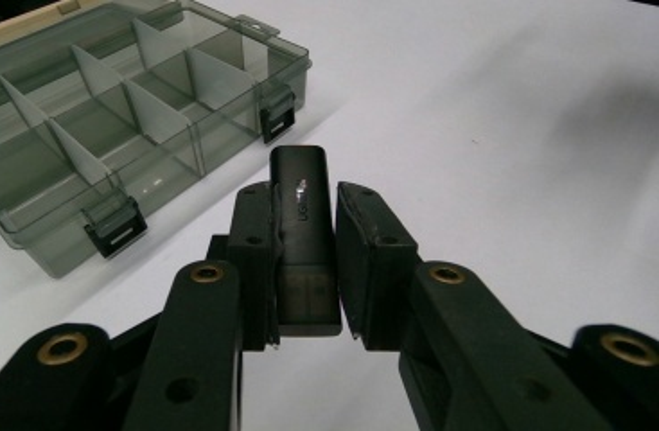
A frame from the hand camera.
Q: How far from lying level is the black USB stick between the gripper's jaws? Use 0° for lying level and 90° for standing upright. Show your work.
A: Ends: lower [309, 336]; upper [299, 145]
Axis, upper to lower (right, down, forward): x=0.08, y=0.90, z=-0.43
Up: x=0.09, y=-0.62, z=-0.78
Result: 13 deg
